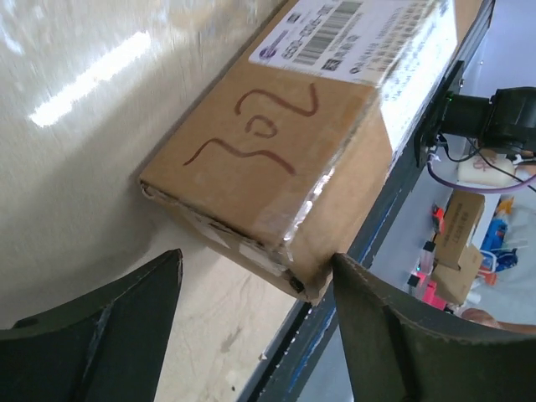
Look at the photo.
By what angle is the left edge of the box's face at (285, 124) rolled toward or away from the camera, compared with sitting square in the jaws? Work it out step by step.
Normal (right, down, forward): [-0.26, -0.49, -0.83]
Line between the fingertips: [1.00, 0.00, 0.00]
Result: 15° away
